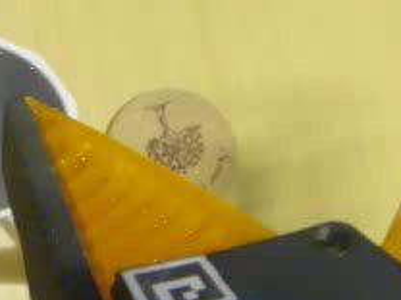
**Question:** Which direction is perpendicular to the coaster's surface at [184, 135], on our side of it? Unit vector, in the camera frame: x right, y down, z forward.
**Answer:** [0.60, -0.23, -0.76]

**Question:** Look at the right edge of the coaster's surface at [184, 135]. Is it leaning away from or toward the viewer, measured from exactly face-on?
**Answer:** away

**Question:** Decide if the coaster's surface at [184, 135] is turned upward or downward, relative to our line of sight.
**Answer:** up

